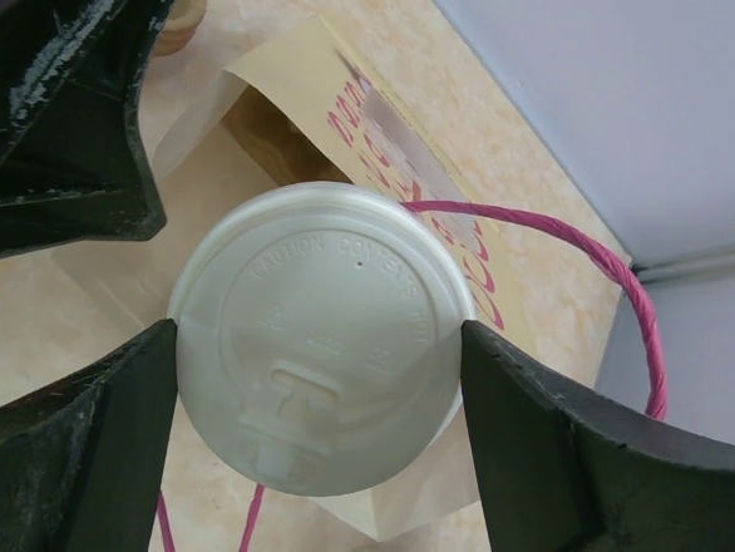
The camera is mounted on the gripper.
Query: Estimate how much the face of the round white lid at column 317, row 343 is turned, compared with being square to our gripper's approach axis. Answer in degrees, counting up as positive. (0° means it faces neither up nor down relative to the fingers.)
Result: 45
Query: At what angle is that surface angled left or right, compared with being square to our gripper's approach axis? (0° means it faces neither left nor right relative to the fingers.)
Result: left by 2°
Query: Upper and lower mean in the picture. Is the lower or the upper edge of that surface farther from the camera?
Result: lower
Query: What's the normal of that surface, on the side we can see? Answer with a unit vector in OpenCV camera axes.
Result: [0.04, 0.13, -0.99]
